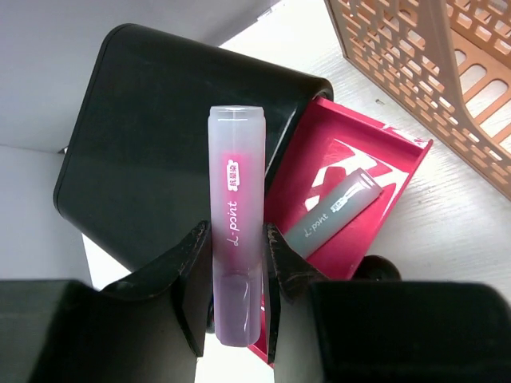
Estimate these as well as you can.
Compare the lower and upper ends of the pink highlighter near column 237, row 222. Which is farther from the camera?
the lower end
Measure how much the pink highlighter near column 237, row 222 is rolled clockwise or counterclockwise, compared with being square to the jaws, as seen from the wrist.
0 degrees
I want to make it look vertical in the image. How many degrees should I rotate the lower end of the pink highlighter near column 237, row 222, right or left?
turn it left by 1 degree
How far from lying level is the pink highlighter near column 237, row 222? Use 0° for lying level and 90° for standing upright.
14 degrees
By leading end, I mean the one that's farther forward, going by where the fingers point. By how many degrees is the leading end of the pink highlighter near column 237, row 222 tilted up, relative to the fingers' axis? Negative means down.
53
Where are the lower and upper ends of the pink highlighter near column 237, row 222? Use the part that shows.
column 238, row 346 and column 236, row 106
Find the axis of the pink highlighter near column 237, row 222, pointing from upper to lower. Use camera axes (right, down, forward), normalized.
[0.00, 0.97, 0.23]
